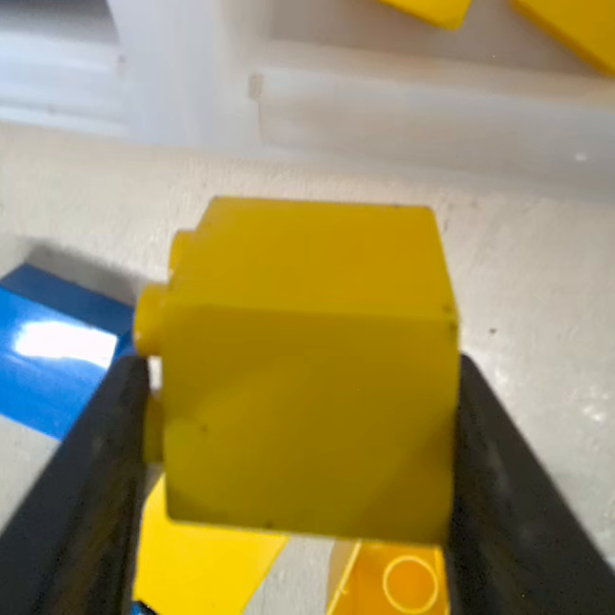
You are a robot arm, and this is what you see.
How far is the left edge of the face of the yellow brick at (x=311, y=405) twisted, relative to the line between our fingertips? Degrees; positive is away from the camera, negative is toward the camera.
6
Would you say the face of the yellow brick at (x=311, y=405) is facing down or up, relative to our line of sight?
down
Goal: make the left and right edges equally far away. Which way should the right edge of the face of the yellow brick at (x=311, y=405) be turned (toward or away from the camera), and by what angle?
turn it away from the camera by 5°
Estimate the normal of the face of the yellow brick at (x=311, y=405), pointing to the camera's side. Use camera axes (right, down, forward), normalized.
(-0.08, 0.48, -0.87)
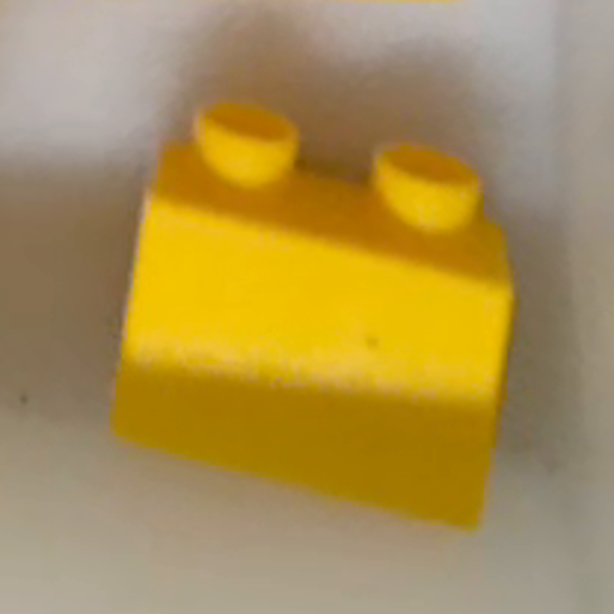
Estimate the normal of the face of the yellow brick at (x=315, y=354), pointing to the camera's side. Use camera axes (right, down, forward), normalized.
(-0.04, 0.35, -0.94)
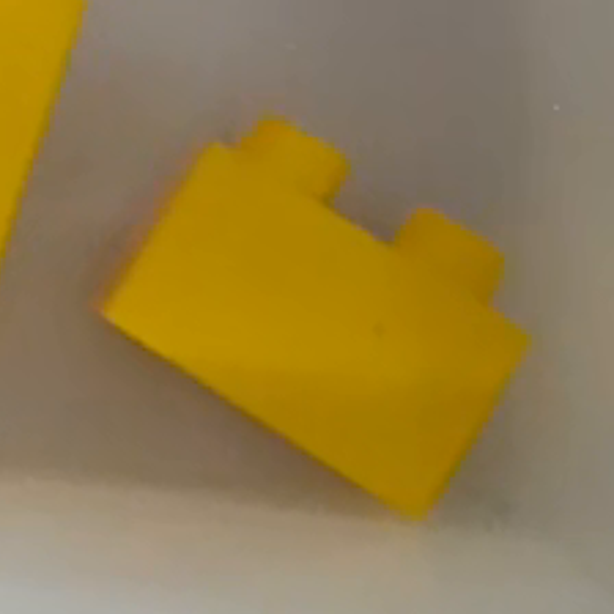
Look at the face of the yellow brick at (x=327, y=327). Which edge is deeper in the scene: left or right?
the right edge
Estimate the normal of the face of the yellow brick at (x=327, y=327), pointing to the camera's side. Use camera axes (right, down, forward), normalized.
(0.20, 0.04, -0.98)
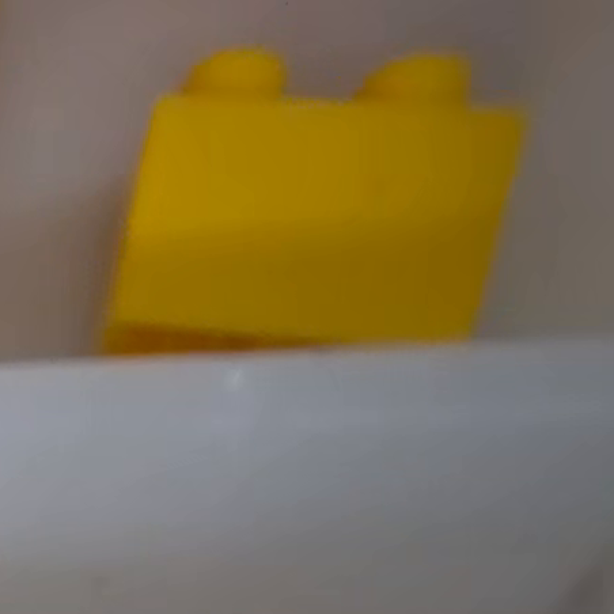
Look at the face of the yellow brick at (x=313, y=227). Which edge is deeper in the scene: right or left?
the right edge
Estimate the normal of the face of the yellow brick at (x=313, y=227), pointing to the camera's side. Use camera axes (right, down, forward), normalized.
(0.27, -0.26, -0.93)
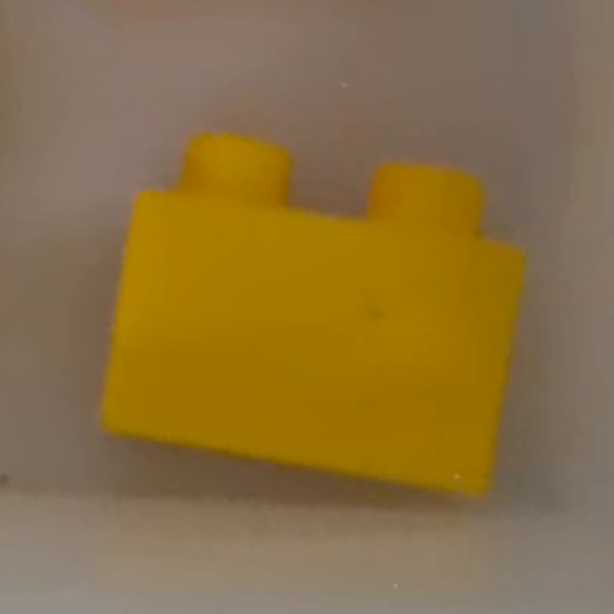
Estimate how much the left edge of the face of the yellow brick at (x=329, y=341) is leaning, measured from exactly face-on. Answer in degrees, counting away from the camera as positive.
-4
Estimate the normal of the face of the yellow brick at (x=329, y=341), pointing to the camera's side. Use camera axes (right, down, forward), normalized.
(0.05, -0.05, -1.00)
